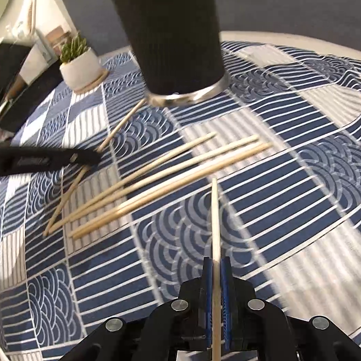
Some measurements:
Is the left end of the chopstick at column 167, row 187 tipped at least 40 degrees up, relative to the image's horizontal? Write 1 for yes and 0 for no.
0
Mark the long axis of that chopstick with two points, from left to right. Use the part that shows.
column 69, row 237 and column 270, row 143
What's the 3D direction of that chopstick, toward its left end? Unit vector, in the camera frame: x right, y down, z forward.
(-0.91, 0.41, 0.01)
